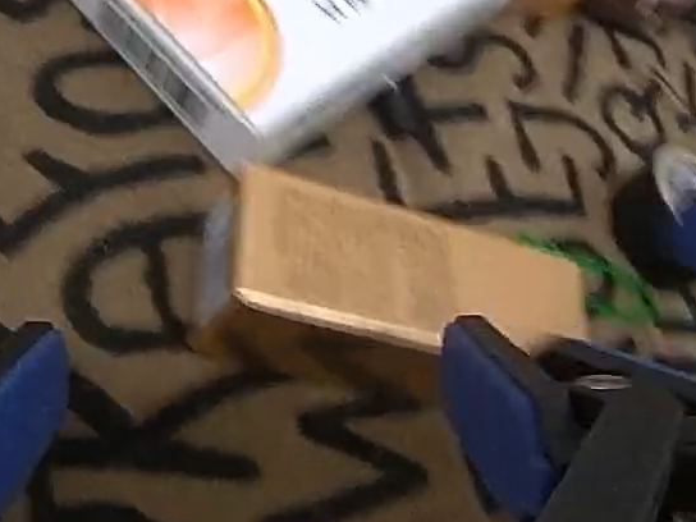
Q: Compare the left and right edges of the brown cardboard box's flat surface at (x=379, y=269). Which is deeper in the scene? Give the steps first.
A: Normal (right, down, forward): x=0.46, y=-0.48, z=-0.75
Result: right
